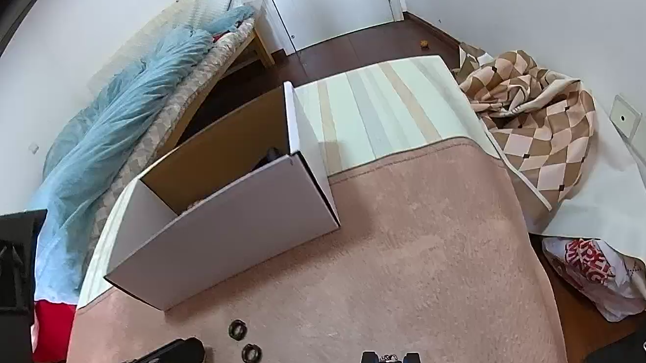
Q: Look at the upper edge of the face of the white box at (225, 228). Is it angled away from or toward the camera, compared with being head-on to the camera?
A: Toward.
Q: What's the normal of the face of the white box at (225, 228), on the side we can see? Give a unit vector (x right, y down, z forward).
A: x=0.16, y=0.62, z=-0.77
